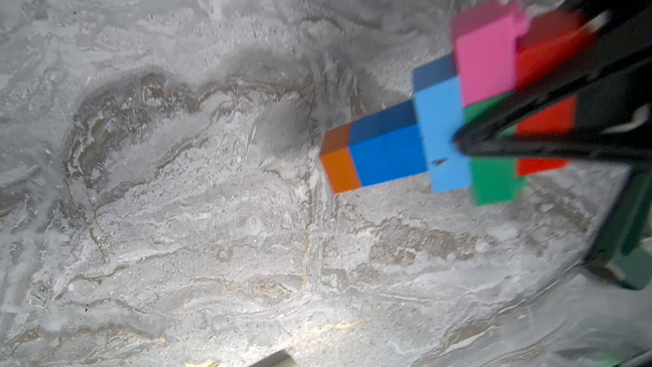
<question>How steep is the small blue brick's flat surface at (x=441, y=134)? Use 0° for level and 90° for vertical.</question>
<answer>51 deg</answer>
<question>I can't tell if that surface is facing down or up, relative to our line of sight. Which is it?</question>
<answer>down</answer>
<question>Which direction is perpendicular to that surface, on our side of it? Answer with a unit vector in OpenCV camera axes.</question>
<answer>[-0.07, 0.53, -0.85]</answer>
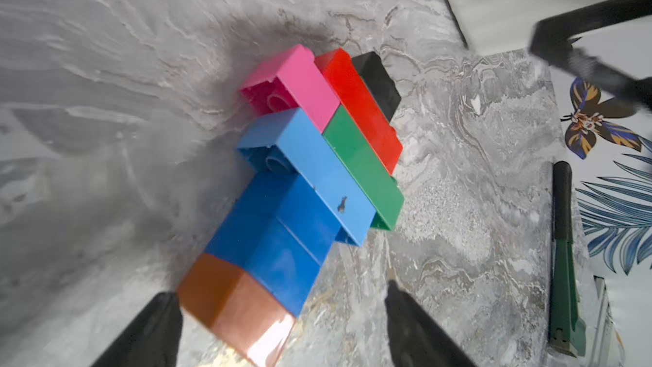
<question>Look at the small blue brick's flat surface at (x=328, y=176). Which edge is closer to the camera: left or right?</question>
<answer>left</answer>
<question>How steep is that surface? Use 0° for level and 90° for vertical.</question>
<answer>1 deg</answer>
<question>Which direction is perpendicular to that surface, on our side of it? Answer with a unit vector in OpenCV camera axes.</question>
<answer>[0.69, 0.01, -0.72]</answer>
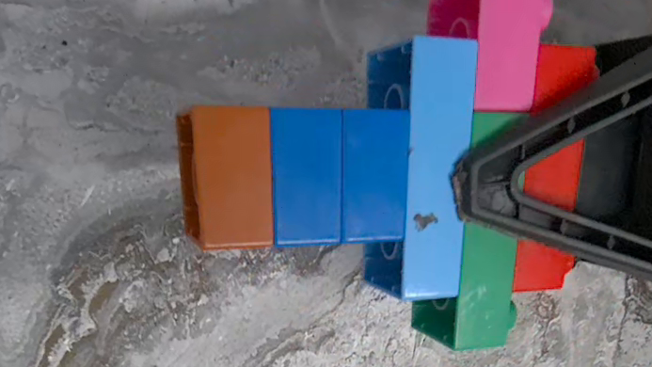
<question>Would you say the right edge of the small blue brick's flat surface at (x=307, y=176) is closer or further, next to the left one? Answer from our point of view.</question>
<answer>further</answer>
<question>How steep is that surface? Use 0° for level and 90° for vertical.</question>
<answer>12 deg</answer>
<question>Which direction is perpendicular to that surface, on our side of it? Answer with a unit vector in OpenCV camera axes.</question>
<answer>[0.26, -0.07, -0.96]</answer>
